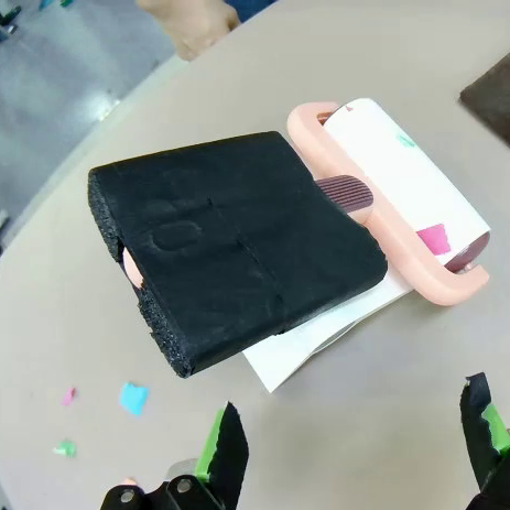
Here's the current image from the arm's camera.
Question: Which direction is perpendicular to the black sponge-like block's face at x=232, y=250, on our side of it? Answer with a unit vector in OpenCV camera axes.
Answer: [0.24, -0.56, -0.79]

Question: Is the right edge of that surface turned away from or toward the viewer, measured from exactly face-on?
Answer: Away.

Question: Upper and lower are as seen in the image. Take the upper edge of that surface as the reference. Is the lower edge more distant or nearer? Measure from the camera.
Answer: Nearer.

